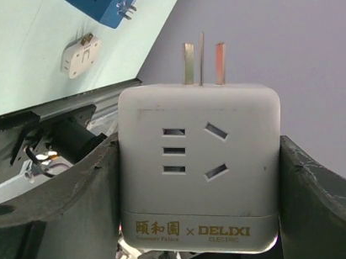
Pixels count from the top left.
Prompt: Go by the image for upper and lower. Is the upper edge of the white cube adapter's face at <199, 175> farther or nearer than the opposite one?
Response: Nearer

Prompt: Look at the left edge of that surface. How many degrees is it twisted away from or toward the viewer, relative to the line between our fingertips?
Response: 1 degree away from the viewer

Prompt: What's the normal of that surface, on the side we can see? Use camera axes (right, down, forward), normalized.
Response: [-0.11, 0.12, -0.99]

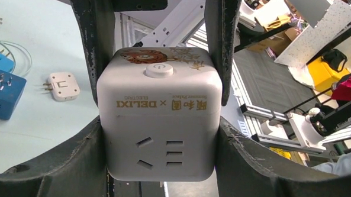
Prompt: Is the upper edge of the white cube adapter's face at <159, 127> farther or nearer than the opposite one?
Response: Nearer

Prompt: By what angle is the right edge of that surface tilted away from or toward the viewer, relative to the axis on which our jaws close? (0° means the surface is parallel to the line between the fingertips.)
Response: 1 degree toward the viewer

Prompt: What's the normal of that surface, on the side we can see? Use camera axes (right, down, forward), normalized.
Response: [0.02, 0.41, -0.91]

